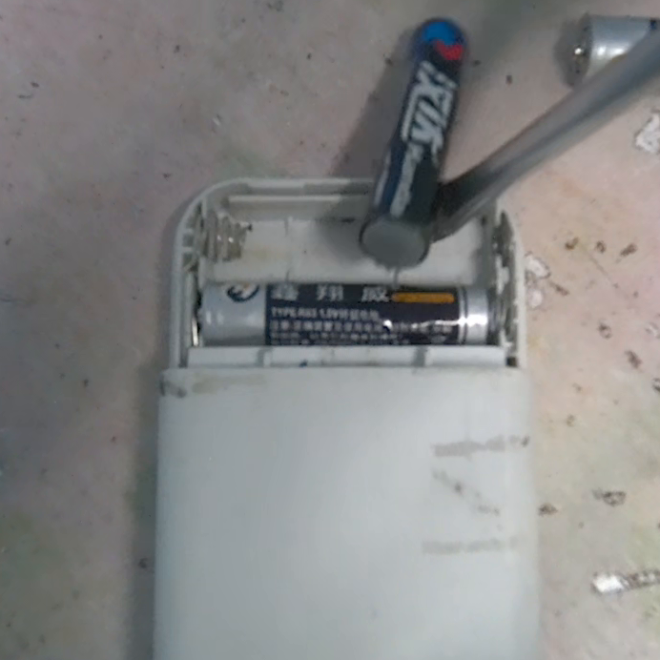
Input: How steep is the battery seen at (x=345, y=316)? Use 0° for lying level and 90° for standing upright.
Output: 2°
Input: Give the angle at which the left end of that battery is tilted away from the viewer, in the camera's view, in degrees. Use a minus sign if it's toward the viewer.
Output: 0
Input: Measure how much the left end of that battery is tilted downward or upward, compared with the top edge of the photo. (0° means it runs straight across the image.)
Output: up by 1°
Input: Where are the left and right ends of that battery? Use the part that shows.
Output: (x=197, y=314) and (x=492, y=317)
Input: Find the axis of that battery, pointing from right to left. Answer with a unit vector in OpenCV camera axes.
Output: x=-1.00, y=-0.01, z=0.02
